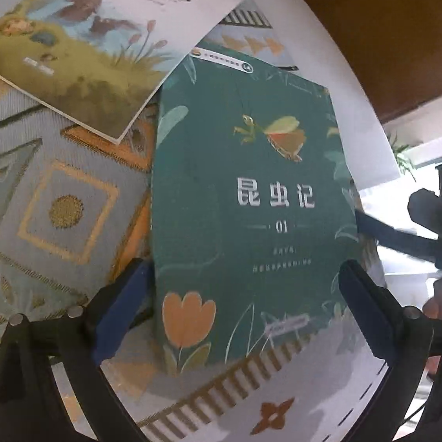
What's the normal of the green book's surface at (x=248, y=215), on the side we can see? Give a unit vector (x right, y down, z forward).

x=0.40, y=-0.15, z=-0.90

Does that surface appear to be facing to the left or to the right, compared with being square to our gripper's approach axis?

Right.

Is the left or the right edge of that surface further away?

Right.

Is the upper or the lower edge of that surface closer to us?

Lower.

